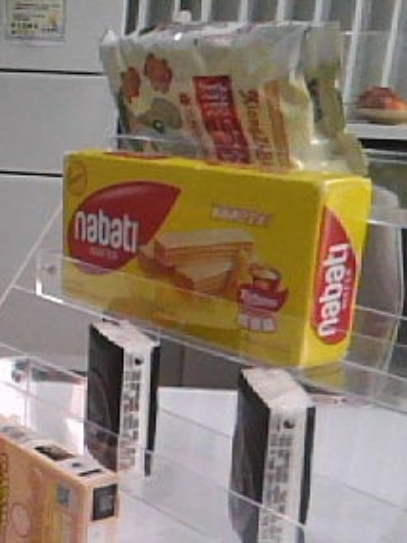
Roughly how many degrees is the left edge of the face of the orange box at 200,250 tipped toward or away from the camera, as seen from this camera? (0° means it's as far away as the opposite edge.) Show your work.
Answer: Normal (right, down, forward): x=-0.69, y=0.11, z=-0.71
Result: Away from the camera by 44°.
